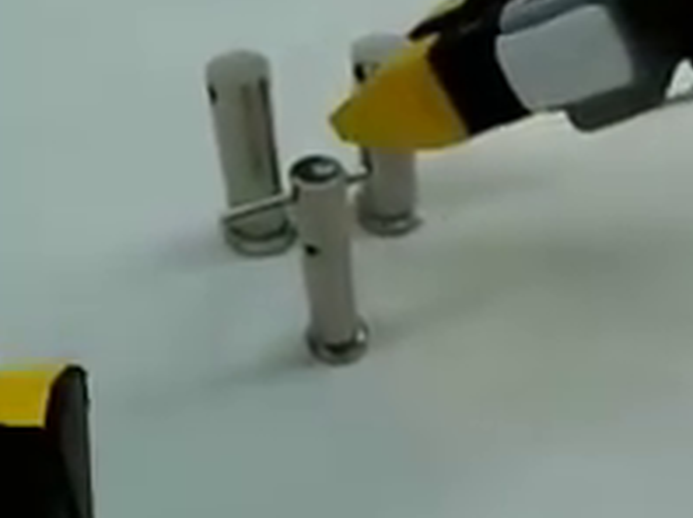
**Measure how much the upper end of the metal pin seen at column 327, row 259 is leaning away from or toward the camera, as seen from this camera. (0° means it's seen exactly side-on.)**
Toward by 45 degrees

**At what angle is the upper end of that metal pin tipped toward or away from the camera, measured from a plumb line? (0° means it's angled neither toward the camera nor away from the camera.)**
Away by 1 degree

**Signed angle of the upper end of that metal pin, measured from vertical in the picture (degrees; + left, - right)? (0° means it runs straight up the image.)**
6

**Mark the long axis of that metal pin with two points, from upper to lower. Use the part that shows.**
column 317, row 155 and column 339, row 363

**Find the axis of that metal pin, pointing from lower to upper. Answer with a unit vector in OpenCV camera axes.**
[-0.05, -0.72, -0.69]

